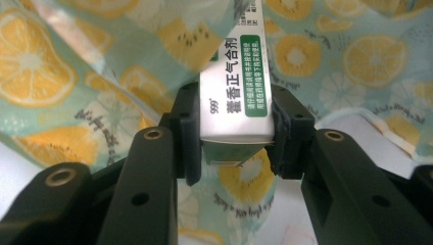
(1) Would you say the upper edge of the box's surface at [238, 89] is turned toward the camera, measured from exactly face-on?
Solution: no
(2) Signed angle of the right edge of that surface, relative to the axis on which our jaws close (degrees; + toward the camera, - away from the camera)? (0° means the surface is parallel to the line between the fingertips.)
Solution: -1
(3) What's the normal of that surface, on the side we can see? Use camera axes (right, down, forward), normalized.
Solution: (0.02, -0.27, -0.96)
